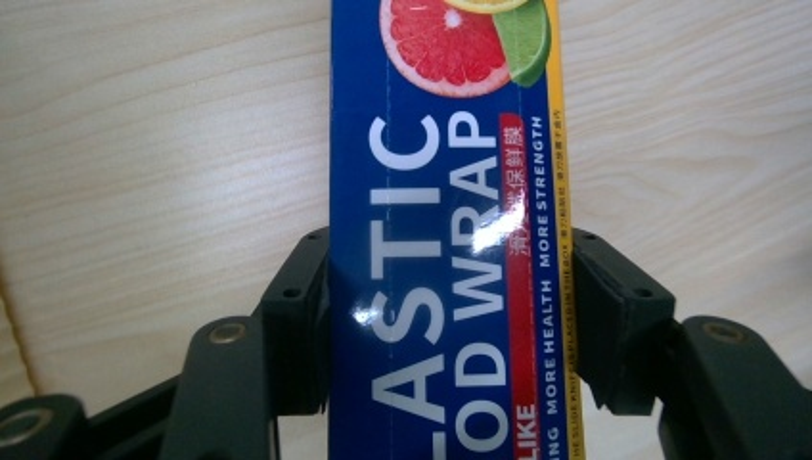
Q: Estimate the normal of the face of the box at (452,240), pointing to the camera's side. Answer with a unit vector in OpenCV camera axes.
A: x=0.06, y=-0.13, z=-0.99
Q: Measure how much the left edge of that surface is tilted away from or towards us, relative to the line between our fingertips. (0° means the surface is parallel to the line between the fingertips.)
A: towards us by 3°
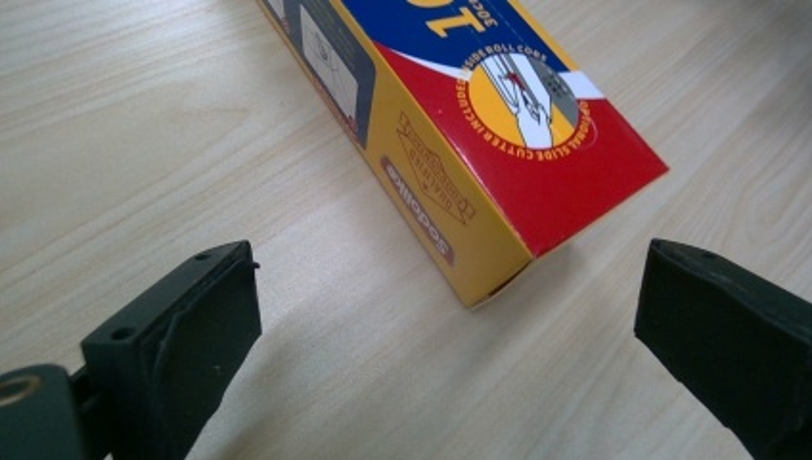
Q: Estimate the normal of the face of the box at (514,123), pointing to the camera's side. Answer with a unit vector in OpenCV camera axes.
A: x=0.19, y=-0.37, z=-0.91
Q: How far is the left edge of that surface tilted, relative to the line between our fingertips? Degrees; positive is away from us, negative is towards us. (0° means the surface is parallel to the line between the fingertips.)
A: -11
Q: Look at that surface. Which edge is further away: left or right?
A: the right edge
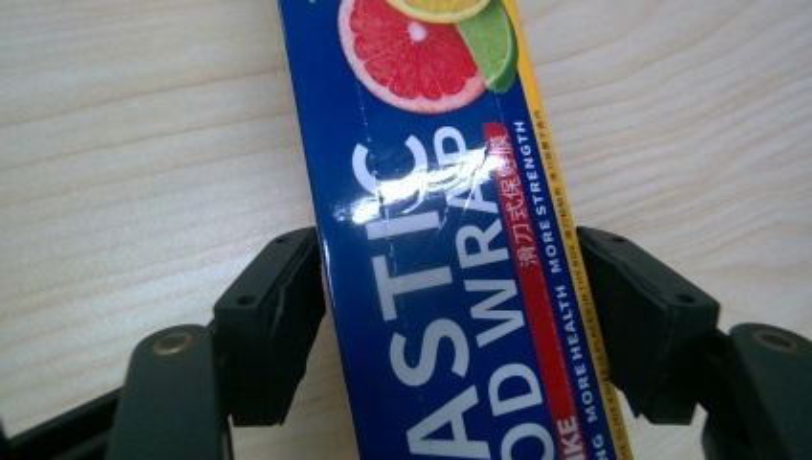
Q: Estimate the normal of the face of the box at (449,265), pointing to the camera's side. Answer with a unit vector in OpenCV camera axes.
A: x=0.17, y=-0.17, z=-0.97
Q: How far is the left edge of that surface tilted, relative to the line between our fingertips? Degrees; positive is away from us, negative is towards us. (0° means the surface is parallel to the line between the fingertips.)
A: -10
